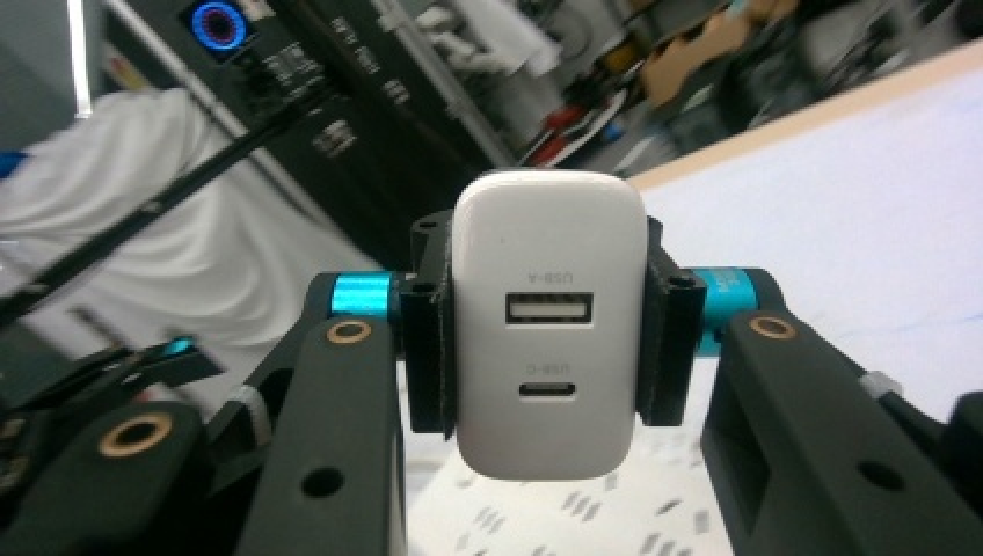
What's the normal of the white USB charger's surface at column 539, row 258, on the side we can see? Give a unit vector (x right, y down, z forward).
x=0.00, y=0.20, z=-0.98
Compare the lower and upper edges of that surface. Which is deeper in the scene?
Lower
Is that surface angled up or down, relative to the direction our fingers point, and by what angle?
6° up
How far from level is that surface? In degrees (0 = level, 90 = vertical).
79°
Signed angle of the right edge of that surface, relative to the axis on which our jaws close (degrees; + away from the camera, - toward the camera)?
0
